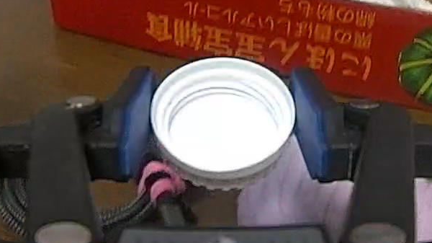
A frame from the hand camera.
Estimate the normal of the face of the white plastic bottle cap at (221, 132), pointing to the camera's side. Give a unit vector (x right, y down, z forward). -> (0.03, -0.57, -0.82)
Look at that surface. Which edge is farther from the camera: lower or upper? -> the upper edge
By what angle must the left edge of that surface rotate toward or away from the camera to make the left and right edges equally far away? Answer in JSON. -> {"turn": "away", "degrees": 3}
